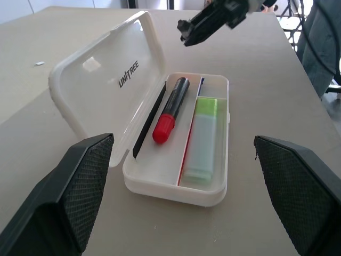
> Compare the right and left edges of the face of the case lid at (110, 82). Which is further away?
right
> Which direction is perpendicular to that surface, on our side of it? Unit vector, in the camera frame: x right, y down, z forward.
(0.95, -0.05, -0.30)
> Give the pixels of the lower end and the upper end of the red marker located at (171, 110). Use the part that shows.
(157, 142) and (185, 77)
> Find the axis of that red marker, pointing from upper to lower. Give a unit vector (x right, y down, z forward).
(-0.25, 0.64, -0.73)
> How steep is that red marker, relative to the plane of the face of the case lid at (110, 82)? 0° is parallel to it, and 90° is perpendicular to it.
3 deg
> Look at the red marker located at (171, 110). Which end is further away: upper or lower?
upper
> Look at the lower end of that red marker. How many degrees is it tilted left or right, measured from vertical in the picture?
left by 23 deg
